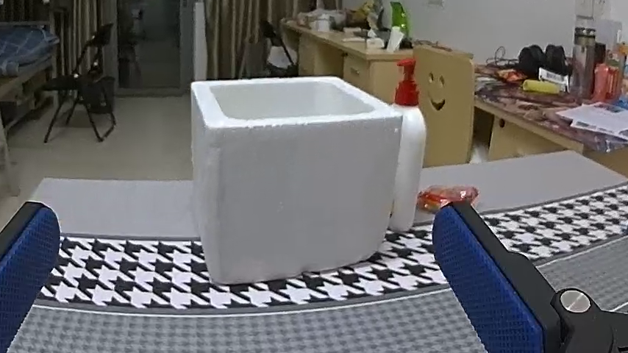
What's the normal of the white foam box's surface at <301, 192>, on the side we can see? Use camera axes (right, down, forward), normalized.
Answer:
[0.34, 0.42, -0.84]
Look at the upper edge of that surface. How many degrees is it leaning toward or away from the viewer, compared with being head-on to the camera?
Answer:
Toward the viewer by 28 deg.
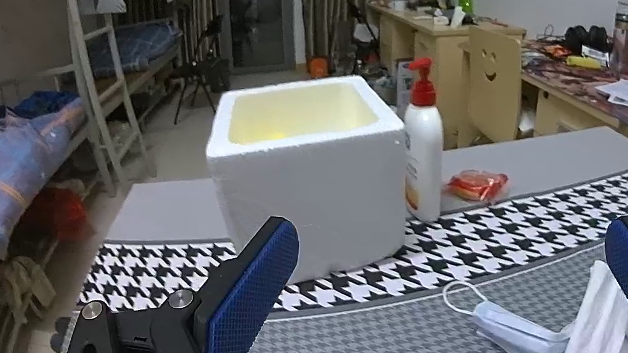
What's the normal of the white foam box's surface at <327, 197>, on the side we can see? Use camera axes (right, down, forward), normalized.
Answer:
[0.16, 0.52, -0.84]
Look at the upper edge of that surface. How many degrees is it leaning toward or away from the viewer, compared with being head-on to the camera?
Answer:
Toward the viewer by 35 deg.
